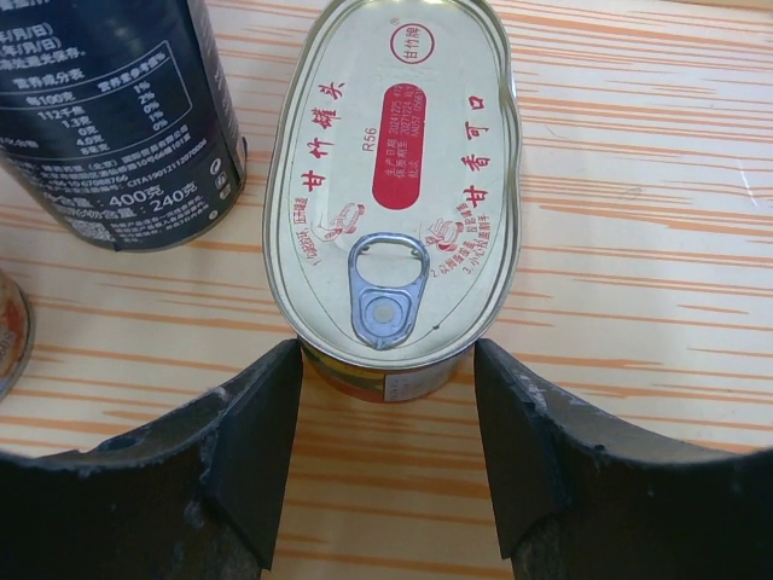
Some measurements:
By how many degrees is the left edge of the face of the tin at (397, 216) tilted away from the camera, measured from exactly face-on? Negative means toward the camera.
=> -5
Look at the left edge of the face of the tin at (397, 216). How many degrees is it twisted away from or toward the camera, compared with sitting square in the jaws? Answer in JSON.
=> {"direction": "toward", "degrees": 4}
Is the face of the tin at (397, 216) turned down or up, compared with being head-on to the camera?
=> Up.
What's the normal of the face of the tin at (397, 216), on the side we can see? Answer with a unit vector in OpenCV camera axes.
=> (0.06, -0.41, -0.91)
